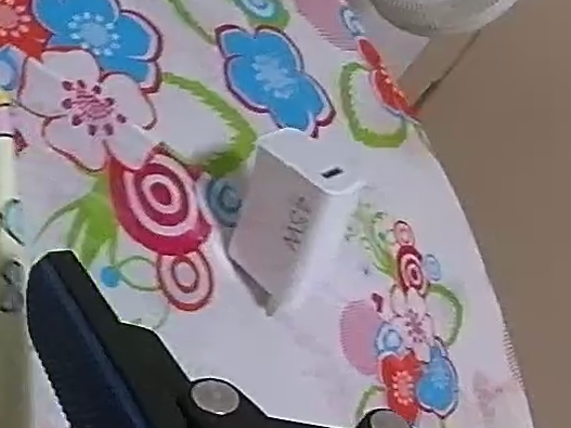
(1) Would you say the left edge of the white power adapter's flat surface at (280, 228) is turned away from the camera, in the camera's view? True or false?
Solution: true
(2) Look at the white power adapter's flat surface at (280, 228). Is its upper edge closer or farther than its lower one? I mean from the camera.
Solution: closer
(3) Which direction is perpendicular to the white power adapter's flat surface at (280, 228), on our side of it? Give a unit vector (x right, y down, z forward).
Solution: x=-0.64, y=0.26, z=-0.72
